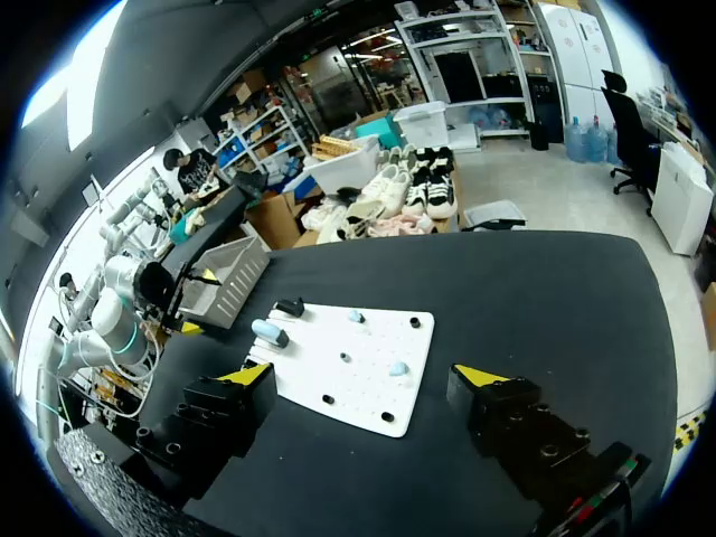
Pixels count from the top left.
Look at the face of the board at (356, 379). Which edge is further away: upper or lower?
upper
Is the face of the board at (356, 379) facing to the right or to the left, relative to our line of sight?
left
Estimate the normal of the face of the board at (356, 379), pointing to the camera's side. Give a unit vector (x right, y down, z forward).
[-0.40, -0.67, -0.63]
